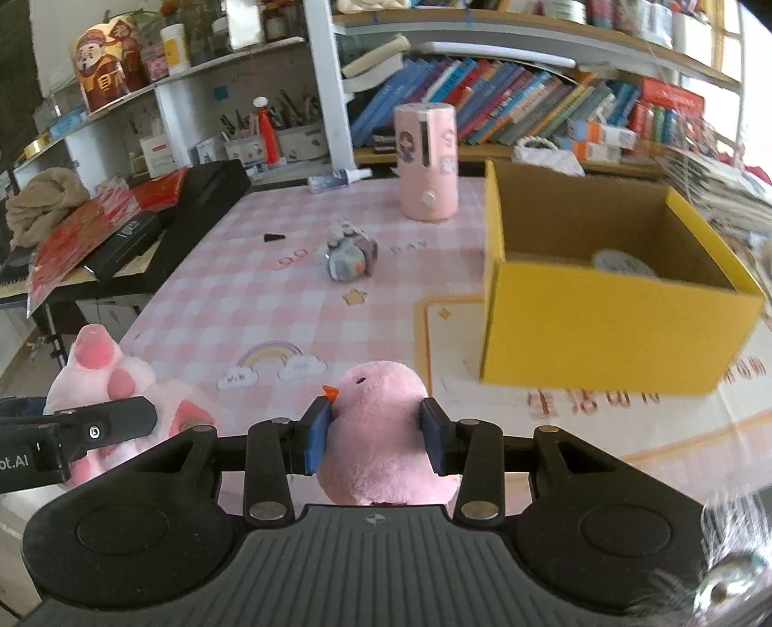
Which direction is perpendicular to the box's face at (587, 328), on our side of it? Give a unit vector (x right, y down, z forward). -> x=-0.20, y=0.67, z=-0.71
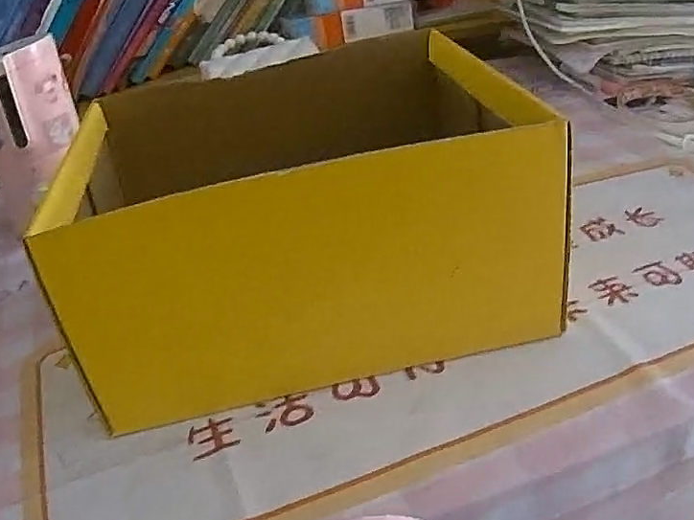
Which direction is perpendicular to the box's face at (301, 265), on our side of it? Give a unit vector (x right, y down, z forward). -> x=0.18, y=0.49, z=-0.85
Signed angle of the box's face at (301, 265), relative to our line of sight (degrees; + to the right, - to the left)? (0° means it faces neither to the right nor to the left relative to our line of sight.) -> 9
